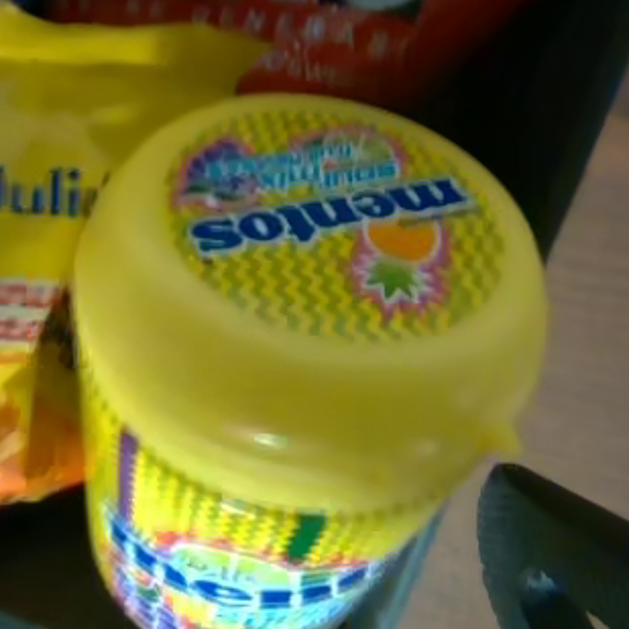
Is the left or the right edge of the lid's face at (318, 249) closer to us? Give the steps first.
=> Normal (right, down, forward): (0.23, -0.47, -0.85)
Result: Left
